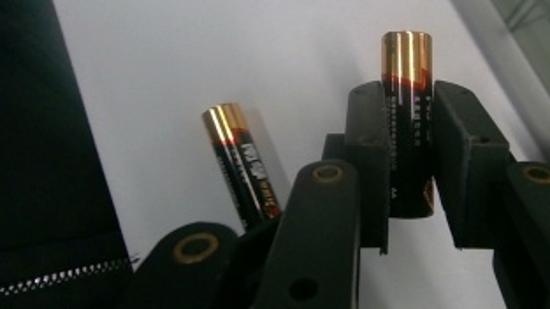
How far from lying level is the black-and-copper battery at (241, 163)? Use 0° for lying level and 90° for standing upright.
0°
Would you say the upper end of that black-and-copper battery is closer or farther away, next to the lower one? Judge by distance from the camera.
farther away
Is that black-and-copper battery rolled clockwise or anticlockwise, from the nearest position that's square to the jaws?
anticlockwise
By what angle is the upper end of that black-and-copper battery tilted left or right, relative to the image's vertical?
left by 21°
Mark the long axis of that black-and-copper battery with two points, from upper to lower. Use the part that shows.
(218, 105) and (264, 222)
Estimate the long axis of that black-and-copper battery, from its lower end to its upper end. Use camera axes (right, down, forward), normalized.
(-0.38, -0.91, 0.17)
